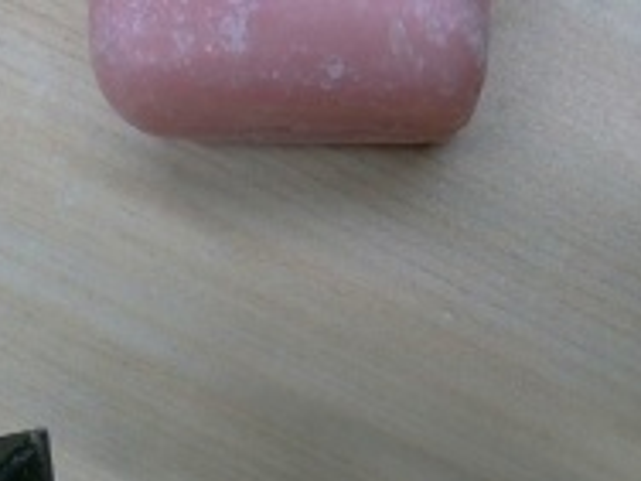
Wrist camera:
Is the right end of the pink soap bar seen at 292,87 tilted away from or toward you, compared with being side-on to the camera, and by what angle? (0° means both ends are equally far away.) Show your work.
Ends: right 482,86; left 96,89
Axis, left to right (right, down, forward): x=1.00, y=-0.01, z=-0.03
Result: 4° toward me
